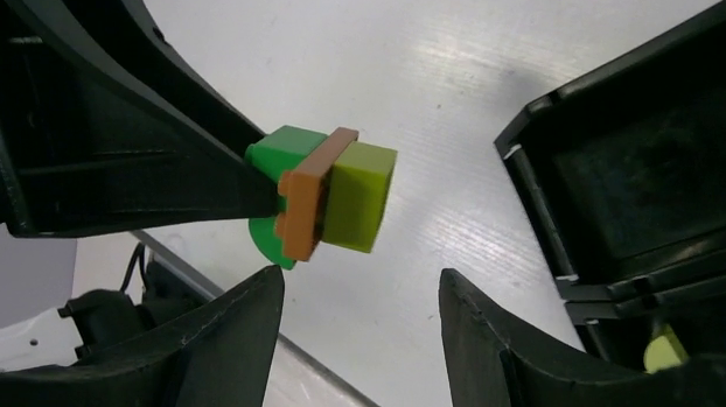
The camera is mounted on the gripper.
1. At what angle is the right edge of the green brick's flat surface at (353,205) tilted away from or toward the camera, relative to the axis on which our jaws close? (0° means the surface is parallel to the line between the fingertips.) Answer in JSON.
{"direction": "toward", "degrees": 5}
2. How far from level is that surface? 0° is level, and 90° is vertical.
33 degrees
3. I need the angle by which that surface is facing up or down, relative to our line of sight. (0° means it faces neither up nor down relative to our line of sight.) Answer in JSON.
{"direction": "down", "degrees": 22}
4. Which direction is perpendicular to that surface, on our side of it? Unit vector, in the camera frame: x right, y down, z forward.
[-0.12, 0.36, -0.93]
